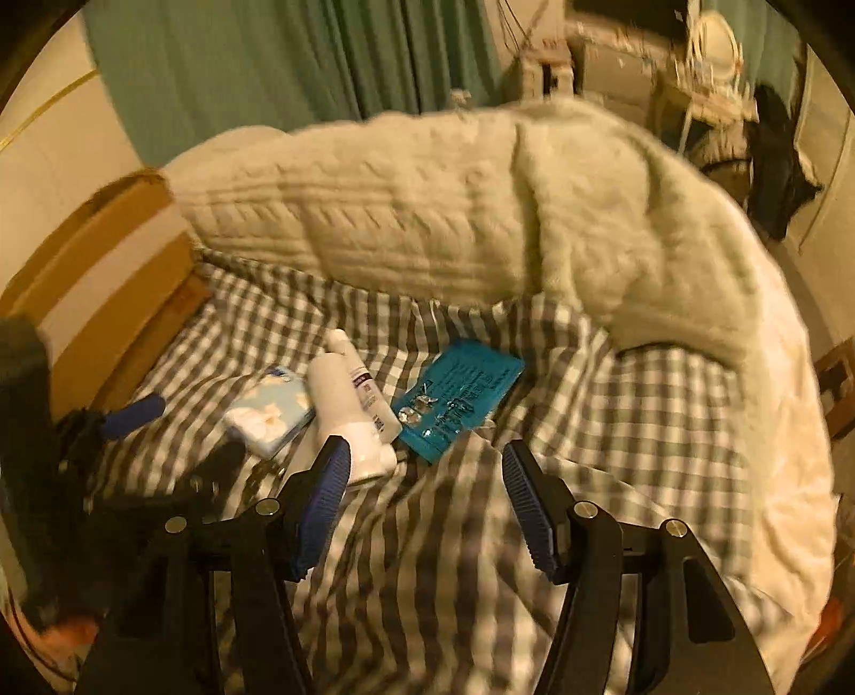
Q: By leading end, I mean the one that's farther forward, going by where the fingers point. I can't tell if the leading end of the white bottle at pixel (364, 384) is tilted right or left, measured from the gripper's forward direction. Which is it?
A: Left
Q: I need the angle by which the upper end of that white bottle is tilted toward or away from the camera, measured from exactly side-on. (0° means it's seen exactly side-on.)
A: 34° away
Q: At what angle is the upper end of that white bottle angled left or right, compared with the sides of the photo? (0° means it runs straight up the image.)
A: 29° left
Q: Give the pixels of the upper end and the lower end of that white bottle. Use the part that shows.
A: (334, 328) and (396, 439)
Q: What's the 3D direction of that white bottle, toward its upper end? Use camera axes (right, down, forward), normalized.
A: [-0.51, -0.68, 0.53]
